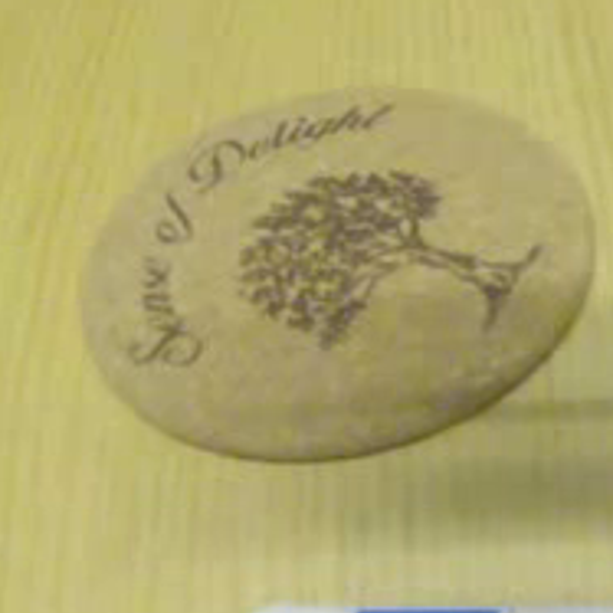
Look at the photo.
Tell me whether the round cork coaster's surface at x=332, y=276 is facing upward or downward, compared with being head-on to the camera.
Upward.

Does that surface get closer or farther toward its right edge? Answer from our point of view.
Closer.

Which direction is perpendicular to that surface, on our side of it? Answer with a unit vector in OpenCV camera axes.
x=-0.25, y=-0.55, z=-0.80

